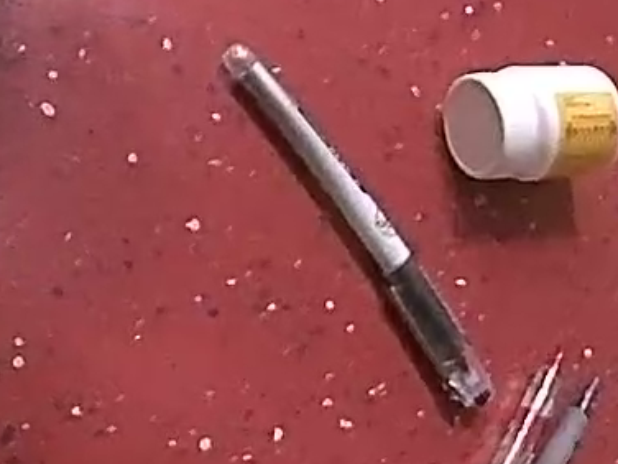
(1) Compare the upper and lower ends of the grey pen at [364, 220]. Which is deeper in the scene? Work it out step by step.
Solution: Ends: upper [229, 47]; lower [481, 405]
Axis, lower to upper (right, down, forward): [-0.61, -0.77, -0.20]
Result: Lower
